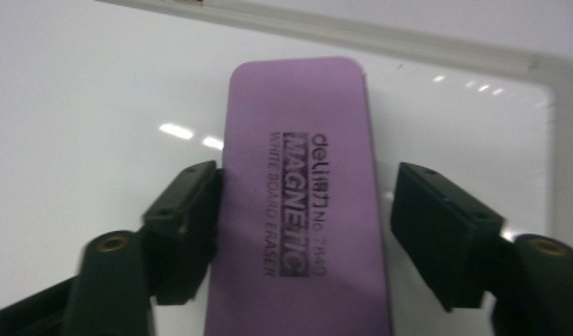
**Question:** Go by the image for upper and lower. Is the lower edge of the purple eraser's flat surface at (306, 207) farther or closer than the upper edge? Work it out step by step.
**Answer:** Normal (right, down, forward): [-0.10, -0.32, -0.94]
Result: closer

